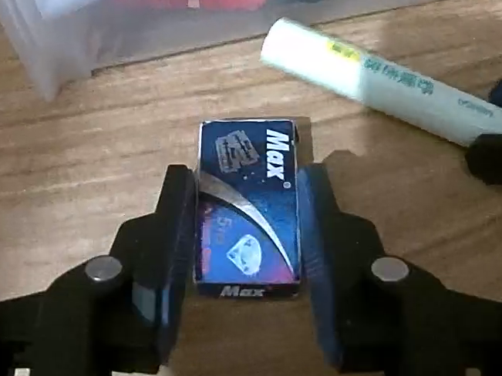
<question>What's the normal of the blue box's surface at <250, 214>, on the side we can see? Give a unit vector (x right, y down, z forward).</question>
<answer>(-0.02, -0.33, -0.94)</answer>
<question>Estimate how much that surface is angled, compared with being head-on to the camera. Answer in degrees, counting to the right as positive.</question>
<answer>-1</answer>
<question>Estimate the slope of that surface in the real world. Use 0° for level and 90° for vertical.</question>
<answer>4°.</answer>
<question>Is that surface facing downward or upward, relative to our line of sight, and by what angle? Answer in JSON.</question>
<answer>{"direction": "up", "degrees": 16}</answer>
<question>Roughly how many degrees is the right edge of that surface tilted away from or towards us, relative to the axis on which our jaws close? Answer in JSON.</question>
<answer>{"direction": "towards", "degrees": 2}</answer>
